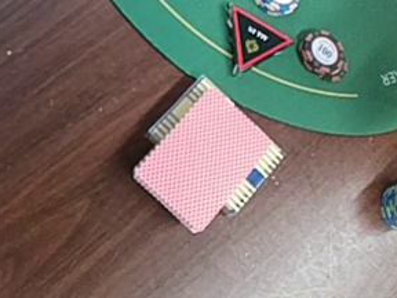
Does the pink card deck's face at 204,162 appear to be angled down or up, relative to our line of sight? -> up
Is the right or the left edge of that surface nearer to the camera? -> left
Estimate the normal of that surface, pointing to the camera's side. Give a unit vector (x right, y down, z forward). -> x=0.24, y=-0.19, z=-0.95
